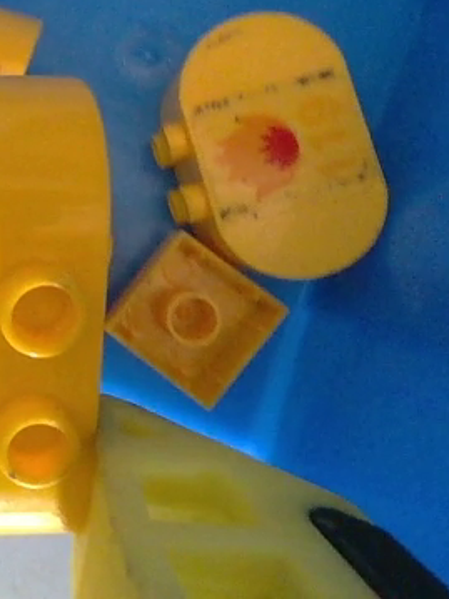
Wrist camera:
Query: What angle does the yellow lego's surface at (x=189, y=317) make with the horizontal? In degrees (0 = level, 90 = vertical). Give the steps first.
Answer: Normal (right, down, forward): [0.27, 0.04, -0.96]
Up: [0.21, 0.10, -0.97]
Result: 5°
